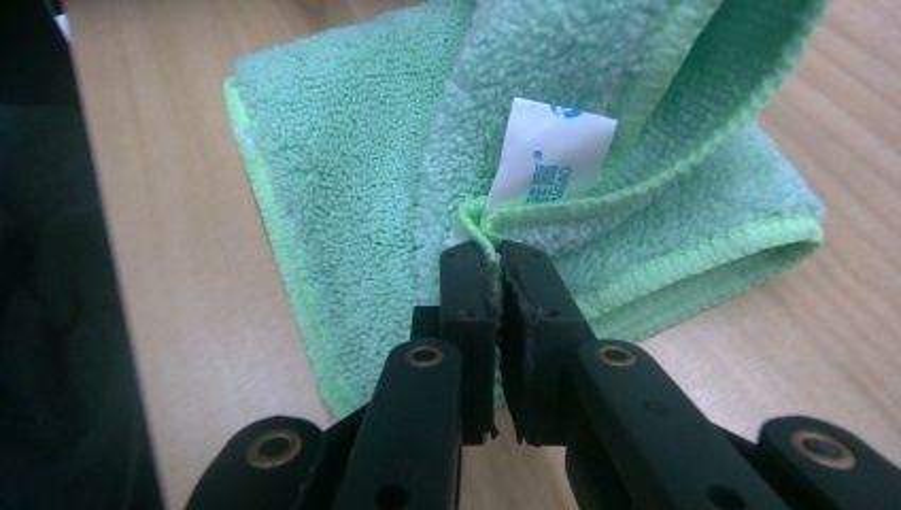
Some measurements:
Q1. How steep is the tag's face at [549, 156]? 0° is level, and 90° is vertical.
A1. 51°

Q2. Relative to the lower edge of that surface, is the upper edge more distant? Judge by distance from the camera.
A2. No

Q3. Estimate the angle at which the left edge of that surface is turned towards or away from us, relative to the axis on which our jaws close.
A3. 4° towards

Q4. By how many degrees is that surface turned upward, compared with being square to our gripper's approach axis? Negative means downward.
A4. -8

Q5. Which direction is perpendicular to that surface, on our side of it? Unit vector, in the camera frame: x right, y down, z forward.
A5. [0.07, 0.44, -0.90]

